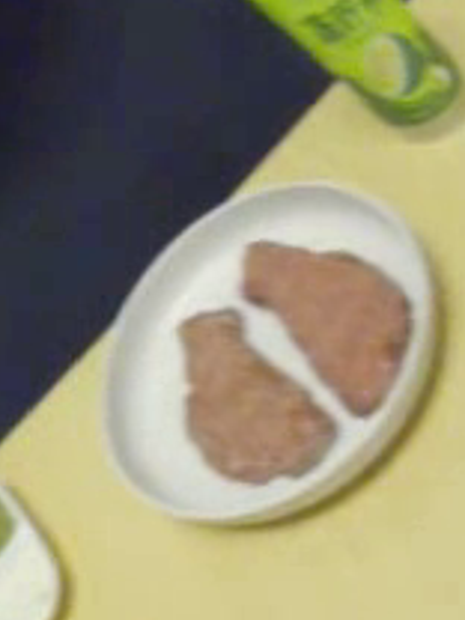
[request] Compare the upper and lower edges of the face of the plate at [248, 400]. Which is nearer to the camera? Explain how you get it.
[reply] Normal (right, down, forward): [-0.60, -0.45, -0.66]
Result: The lower edge
